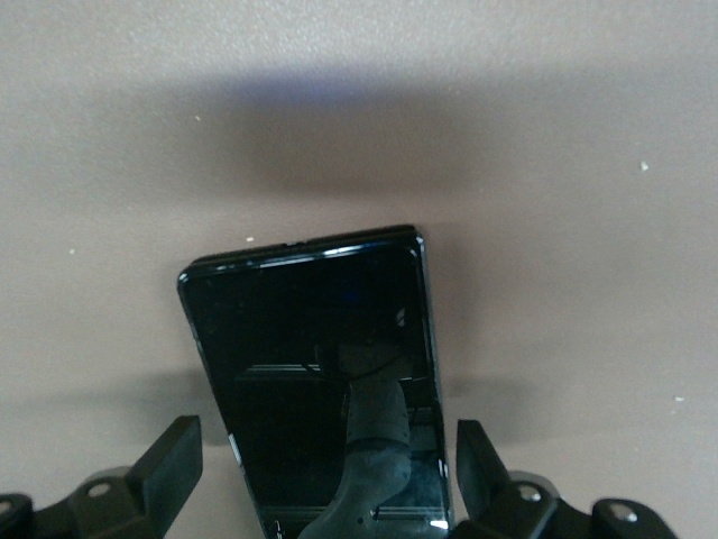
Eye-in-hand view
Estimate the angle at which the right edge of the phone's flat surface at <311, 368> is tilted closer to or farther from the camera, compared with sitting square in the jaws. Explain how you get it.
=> Normal (right, down, forward): x=-0.02, y=0.36, z=-0.93
Line between the fingertips: x=1.00, y=-0.01, z=0.00
Result: closer by 2 degrees
